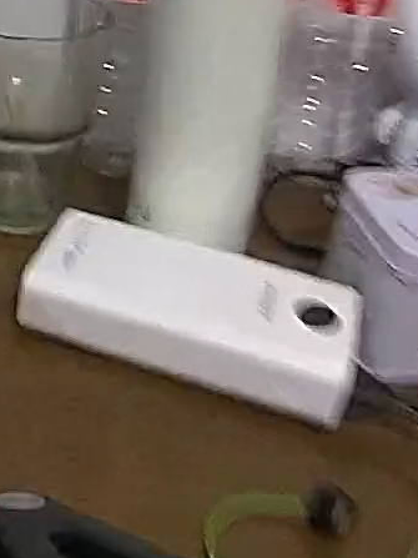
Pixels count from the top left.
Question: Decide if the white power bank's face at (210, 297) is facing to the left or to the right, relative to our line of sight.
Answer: Right.

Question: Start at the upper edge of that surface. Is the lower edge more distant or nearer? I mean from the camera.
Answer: Nearer.

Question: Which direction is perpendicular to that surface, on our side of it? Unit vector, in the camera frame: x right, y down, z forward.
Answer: (0.18, -0.79, -0.59)

